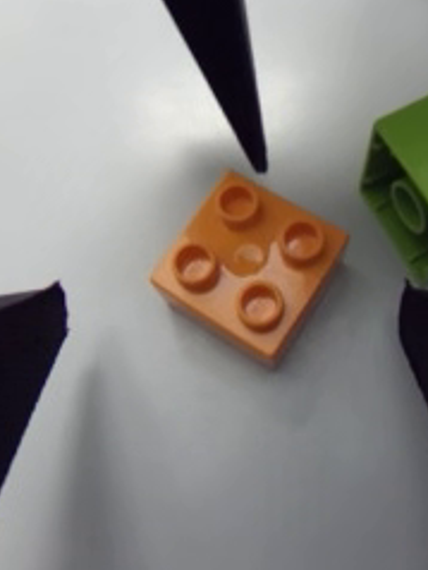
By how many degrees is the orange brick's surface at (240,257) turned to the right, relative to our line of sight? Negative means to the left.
-4
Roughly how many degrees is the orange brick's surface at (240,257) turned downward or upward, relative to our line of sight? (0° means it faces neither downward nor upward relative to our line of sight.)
21° up.
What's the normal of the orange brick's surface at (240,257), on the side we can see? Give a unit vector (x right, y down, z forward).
x=-0.11, y=-0.30, z=-0.95
